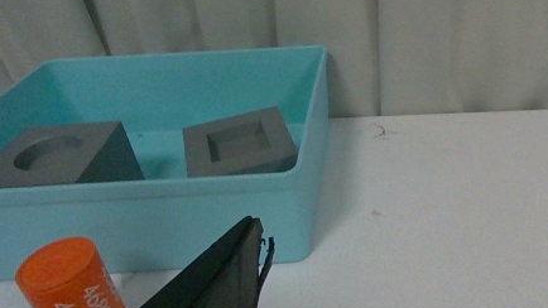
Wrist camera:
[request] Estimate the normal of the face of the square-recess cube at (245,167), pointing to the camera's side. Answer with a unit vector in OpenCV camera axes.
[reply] (-0.18, -0.80, -0.57)
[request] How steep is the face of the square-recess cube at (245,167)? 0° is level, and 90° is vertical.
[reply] 1°.
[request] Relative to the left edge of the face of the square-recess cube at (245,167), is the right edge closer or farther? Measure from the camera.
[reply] Closer.
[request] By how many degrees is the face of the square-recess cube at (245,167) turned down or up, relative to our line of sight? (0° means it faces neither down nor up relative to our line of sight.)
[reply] Up by 54°.
